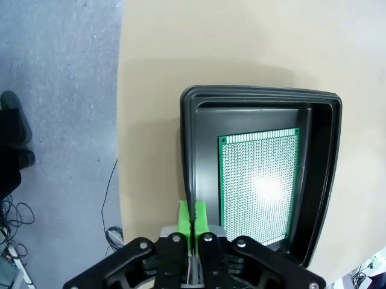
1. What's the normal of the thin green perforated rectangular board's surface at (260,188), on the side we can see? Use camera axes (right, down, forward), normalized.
[0.22, 0.21, -0.95]
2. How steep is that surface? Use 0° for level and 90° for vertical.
2°
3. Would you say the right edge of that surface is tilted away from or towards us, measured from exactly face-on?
Away
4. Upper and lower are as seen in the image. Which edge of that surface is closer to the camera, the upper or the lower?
Upper
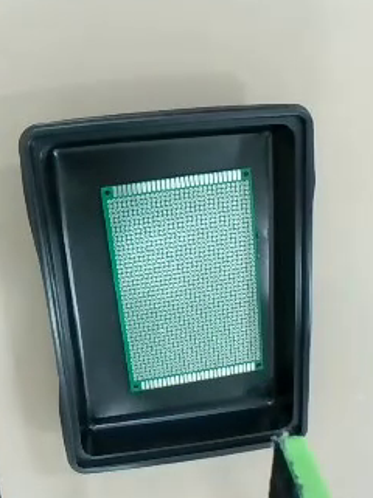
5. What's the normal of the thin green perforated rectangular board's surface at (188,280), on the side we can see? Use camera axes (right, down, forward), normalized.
[0.18, 0.25, -0.95]
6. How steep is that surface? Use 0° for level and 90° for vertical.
1°
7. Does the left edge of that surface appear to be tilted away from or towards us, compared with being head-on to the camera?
Towards
